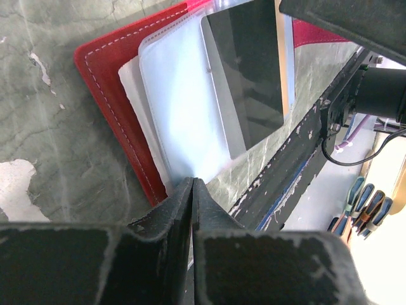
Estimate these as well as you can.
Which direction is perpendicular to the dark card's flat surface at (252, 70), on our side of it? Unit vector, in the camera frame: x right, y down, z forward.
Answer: (0.67, 0.34, -0.66)
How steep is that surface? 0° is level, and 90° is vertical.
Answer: 5°
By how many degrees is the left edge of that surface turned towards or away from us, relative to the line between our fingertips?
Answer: towards us by 43°
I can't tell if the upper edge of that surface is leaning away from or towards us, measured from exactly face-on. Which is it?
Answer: towards us
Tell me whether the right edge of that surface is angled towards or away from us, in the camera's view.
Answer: away from us
